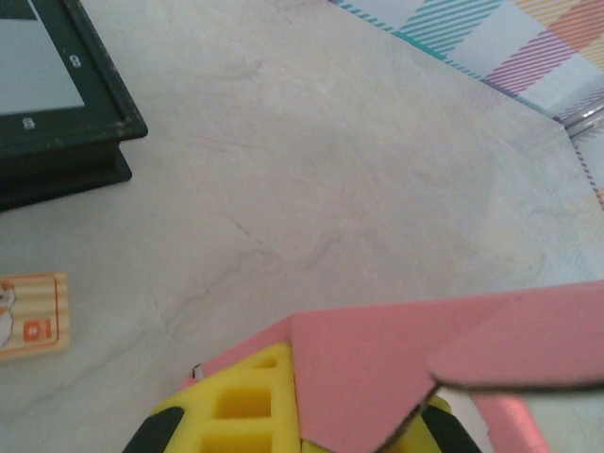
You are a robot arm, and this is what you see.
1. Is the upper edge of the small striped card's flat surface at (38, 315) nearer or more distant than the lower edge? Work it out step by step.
Normal (right, down, forward): [0.53, -0.39, -0.75]
Result: more distant
